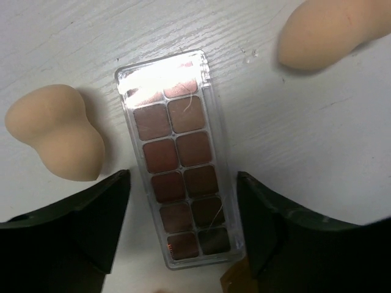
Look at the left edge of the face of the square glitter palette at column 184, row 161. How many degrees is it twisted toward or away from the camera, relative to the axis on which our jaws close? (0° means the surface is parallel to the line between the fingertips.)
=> 2 deg away
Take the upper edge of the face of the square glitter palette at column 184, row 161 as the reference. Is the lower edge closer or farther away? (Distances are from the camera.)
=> Farther away
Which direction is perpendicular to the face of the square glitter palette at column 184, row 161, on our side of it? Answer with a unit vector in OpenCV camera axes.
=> [-0.03, 0.19, -0.98]
